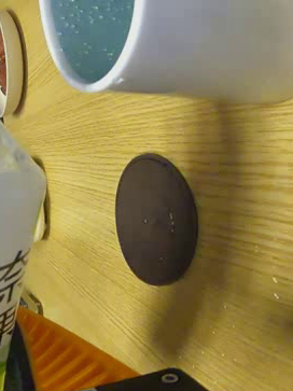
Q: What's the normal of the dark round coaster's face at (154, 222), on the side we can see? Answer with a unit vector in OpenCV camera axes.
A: x=-0.80, y=0.07, z=-0.60
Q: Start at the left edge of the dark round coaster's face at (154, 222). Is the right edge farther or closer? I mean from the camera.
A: closer
